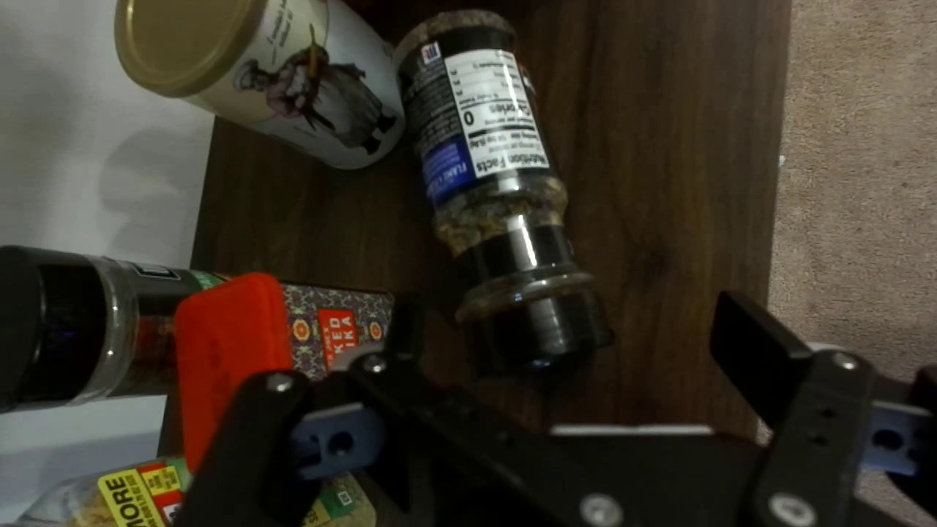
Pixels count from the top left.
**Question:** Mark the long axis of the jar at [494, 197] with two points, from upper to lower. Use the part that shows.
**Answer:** [439, 14] and [544, 366]

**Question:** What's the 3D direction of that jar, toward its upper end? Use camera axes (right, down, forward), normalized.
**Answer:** x=-0.27, y=-0.95, z=0.17

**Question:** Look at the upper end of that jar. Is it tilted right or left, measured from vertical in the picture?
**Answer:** Left.

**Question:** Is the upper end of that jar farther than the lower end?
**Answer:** Yes.

